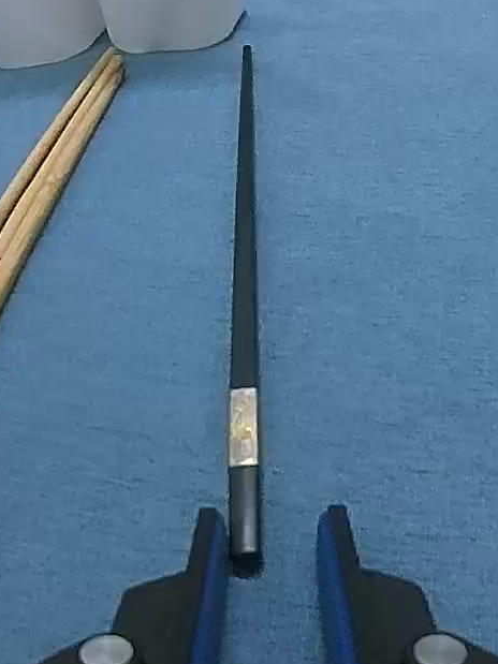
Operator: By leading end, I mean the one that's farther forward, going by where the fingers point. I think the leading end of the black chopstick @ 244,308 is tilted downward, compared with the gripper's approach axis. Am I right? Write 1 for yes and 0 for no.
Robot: 0
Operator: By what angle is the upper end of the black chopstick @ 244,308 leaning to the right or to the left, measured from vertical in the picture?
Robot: 0°
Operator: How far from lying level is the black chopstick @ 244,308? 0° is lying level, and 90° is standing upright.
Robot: 0°
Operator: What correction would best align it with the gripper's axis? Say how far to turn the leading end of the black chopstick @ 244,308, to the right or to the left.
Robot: Turn it right by 2°
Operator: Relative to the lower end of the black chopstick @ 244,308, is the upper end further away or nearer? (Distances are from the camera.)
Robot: Further away
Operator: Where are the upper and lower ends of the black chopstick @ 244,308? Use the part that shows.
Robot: 247,45 and 244,573
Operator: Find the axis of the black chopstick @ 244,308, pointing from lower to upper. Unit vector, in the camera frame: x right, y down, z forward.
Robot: (0.00, -0.73, 0.68)
